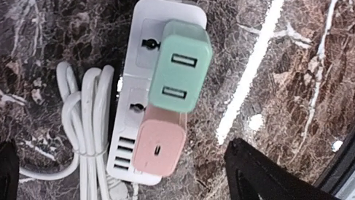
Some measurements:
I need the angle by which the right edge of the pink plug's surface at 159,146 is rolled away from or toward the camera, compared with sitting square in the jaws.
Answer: Toward by 13 deg.
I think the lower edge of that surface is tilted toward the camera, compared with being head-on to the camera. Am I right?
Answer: No.
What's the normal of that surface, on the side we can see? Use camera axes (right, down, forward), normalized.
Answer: x=-0.02, y=0.46, z=-0.89
